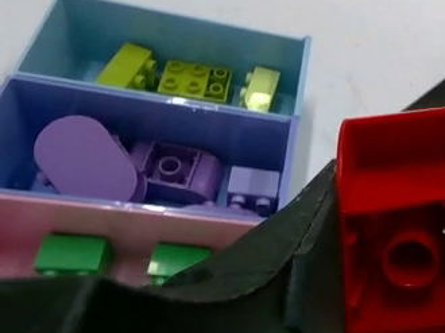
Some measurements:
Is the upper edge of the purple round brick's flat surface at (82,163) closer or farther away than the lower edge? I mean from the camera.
Farther away.
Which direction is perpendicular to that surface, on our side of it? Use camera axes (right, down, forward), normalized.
(-0.05, -0.20, -0.98)
